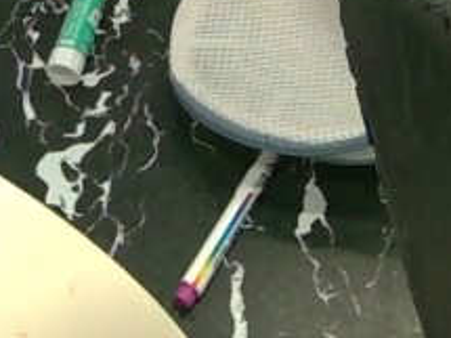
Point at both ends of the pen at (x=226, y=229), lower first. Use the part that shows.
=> (x=177, y=311) and (x=272, y=150)
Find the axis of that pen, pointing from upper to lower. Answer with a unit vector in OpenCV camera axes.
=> (-0.49, 0.74, -0.46)
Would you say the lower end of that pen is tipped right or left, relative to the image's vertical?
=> Left
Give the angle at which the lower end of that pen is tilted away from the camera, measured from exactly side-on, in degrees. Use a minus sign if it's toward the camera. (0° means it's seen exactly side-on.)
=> -25
